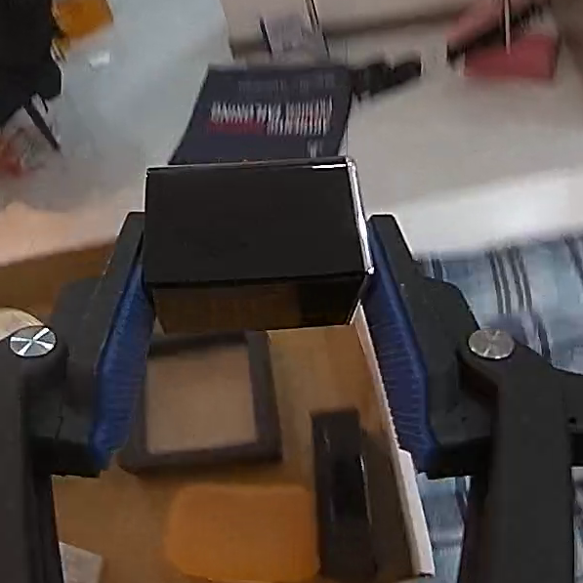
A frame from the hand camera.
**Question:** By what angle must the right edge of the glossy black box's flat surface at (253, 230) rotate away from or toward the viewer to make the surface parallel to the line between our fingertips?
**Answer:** turn it away from the viewer by 2 degrees

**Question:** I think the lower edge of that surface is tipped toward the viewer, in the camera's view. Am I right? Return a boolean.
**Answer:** true

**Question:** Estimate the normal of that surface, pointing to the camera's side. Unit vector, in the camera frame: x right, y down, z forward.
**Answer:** x=0.02, y=-0.32, z=-0.95

